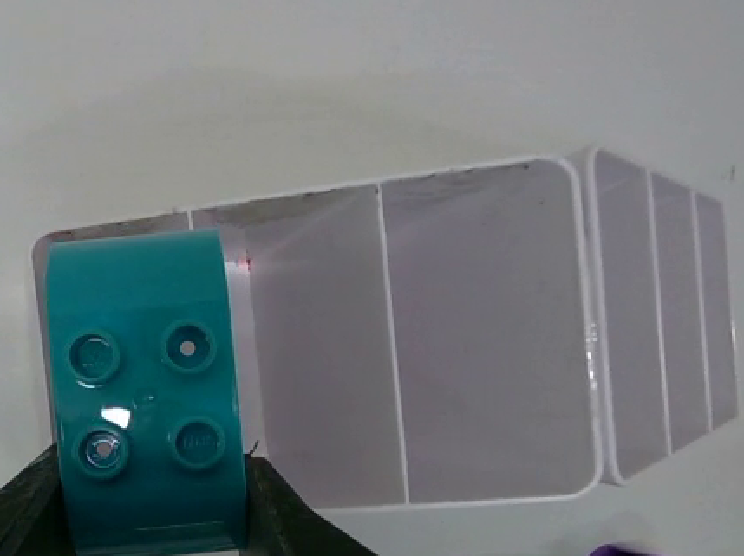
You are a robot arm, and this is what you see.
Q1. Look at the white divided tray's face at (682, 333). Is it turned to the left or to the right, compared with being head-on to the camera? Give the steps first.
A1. Normal (right, down, forward): x=0.80, y=-0.15, z=-0.58
Result: Right.

